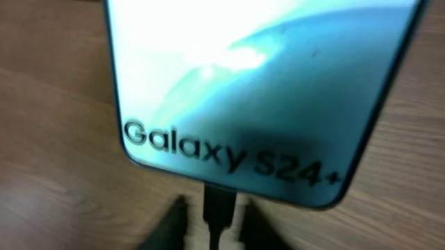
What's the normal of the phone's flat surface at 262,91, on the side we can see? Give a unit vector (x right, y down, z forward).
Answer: (-0.24, 0.37, -0.90)
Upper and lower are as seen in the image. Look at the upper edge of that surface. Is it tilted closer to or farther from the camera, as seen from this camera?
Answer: closer to the camera
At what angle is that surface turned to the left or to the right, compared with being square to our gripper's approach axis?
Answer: to the left by 14 degrees
